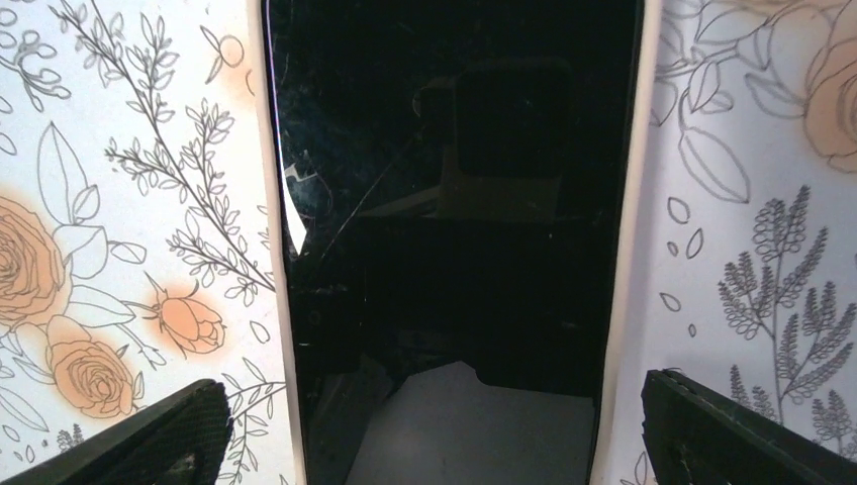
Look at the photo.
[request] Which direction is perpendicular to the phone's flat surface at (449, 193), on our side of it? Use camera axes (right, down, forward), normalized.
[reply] [-0.13, 0.26, -0.96]
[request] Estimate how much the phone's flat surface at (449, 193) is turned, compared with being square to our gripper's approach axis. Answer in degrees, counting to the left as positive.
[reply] 6
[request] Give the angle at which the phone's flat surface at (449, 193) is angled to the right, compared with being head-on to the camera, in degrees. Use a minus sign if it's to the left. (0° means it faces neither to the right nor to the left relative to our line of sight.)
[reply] -5
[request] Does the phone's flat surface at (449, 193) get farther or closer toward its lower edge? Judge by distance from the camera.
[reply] Farther.
